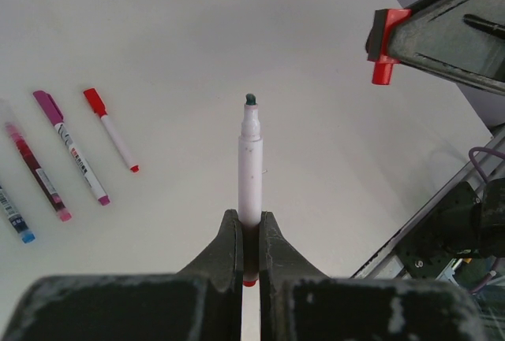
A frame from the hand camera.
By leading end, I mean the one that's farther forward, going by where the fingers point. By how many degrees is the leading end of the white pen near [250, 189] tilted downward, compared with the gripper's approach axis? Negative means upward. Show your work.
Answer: Ends: upper [250, 94]; lower [251, 286]
Axis, lower to upper (right, down, forward): (0.00, -0.95, -0.33)
Fingers: (0.00, -0.75, 0.67)
Result: -61
